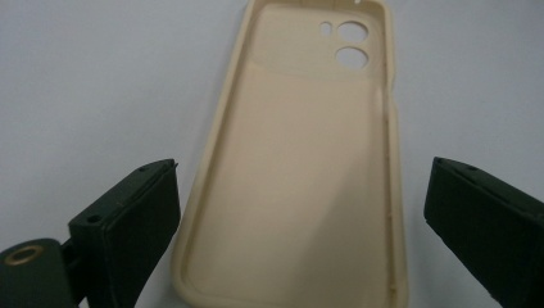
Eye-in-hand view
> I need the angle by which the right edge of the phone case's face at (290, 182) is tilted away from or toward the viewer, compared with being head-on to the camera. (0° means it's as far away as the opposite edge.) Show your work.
Normal (right, down, forward): [0.03, -0.45, -0.89]
Result: 6° away.
